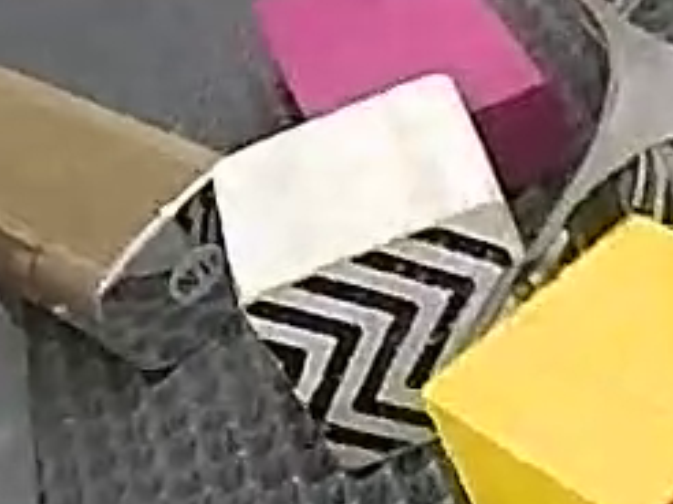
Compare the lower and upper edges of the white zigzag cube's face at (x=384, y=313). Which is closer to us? The upper edge
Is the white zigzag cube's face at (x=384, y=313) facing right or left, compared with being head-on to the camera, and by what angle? Right by 10°
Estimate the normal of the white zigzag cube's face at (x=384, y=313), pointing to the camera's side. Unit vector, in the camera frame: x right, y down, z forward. x=0.12, y=0.44, z=-0.89
